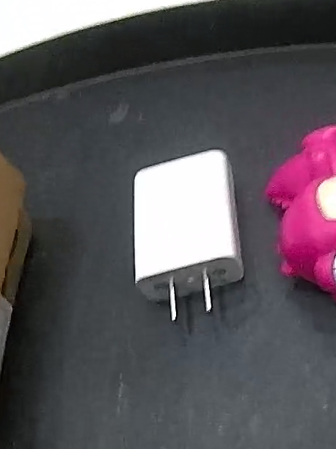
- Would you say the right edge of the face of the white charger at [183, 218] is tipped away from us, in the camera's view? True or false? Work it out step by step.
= Normal (right, down, forward): x=-0.31, y=-0.52, z=-0.80
Result: False.
